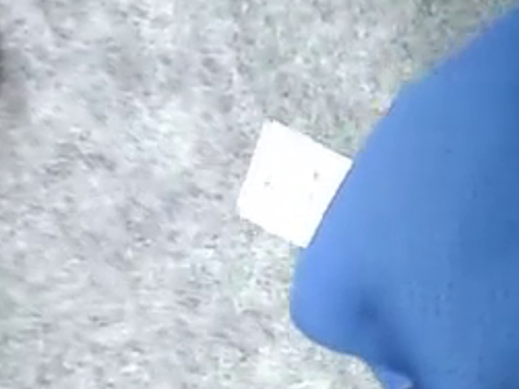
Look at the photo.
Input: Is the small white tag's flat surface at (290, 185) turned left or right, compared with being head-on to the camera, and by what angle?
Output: Left by 15°.
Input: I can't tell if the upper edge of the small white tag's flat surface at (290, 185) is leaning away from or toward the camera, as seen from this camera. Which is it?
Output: Toward the camera.
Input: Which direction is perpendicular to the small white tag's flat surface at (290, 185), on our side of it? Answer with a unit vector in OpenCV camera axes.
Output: [-0.26, 0.35, -0.90]
